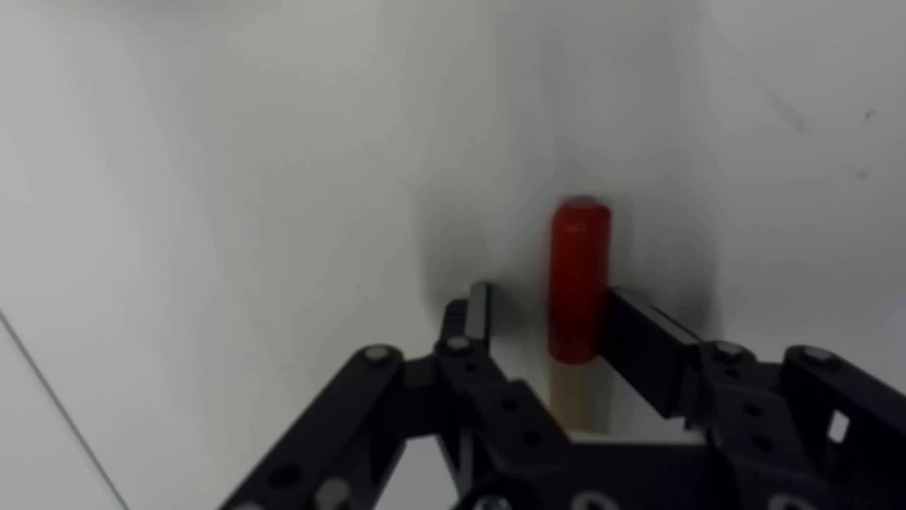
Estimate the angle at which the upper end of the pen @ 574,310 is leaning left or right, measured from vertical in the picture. Right by 4°
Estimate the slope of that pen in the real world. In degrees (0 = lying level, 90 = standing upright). 1°
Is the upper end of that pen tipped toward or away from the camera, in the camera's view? Toward
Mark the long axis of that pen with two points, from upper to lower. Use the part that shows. 583,197 and 565,428
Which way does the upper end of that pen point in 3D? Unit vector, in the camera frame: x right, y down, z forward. x=-0.03, y=-0.92, z=-0.39
